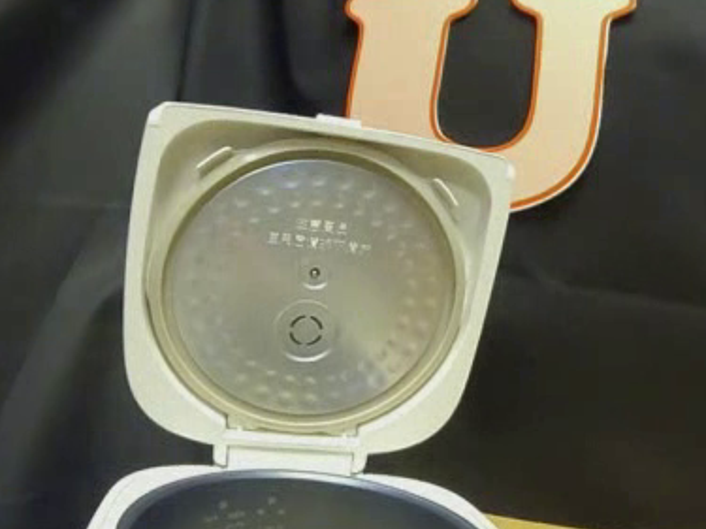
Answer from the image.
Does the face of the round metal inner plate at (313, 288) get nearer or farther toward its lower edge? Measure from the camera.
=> Farther.
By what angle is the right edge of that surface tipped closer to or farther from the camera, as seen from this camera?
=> 8° farther.
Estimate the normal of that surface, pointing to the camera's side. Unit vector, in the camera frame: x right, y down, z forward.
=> (0.19, 0.22, -0.96)
